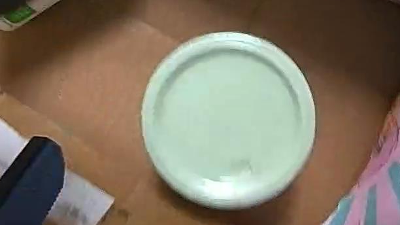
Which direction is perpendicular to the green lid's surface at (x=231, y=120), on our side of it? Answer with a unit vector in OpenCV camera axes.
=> [-0.08, 0.06, -0.99]
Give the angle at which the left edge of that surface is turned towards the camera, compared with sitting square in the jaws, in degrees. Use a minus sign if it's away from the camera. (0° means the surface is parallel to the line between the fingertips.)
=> -1
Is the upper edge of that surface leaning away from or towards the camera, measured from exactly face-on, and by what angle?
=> Towards the camera by 4°
